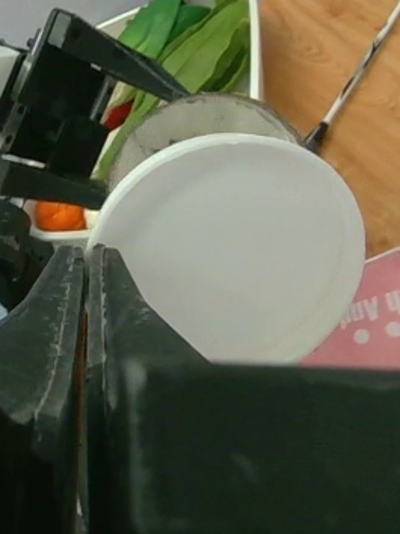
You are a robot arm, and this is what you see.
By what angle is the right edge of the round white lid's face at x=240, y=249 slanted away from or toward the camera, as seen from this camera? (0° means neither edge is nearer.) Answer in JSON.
{"direction": "away", "degrees": 12}
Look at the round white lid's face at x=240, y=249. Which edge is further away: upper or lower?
Lower
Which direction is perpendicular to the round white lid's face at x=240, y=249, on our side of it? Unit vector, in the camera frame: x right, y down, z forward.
[0.13, 0.34, -0.93]
